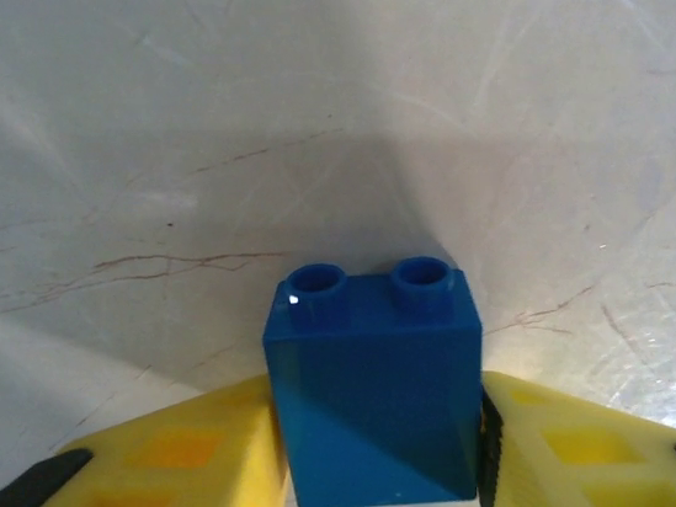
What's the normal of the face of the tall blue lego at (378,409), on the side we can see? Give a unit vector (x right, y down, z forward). [-0.01, 0.47, -0.88]
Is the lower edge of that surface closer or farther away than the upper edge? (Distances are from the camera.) farther away
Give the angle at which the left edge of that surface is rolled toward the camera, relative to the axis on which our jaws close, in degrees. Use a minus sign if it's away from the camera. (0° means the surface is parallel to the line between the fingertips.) 3
